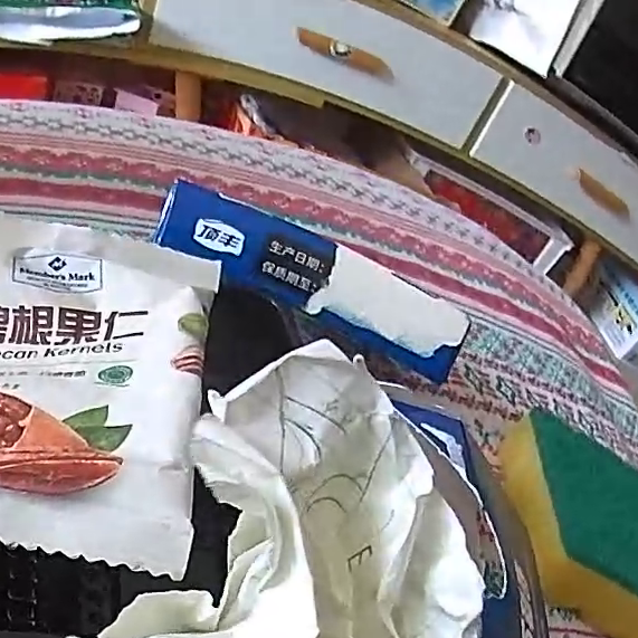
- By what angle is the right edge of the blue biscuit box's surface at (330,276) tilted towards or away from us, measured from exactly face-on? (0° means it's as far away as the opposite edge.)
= Away by 12°.
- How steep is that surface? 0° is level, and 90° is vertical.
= 52°.
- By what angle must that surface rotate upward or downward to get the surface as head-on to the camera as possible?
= Turn it down by 6°.
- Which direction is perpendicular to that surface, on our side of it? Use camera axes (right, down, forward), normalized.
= x=0.19, y=-0.04, z=-0.98
